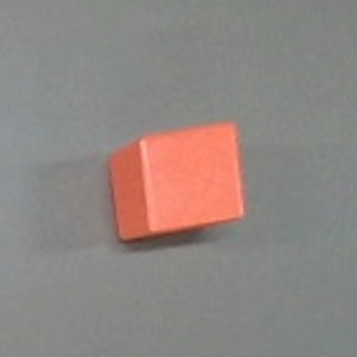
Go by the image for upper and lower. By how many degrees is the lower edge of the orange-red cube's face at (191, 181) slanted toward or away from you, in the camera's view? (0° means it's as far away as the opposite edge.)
5° toward me.
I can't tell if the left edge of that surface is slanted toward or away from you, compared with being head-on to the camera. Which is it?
Toward me.
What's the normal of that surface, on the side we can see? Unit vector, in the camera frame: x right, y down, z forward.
(0.33, -0.08, -0.94)
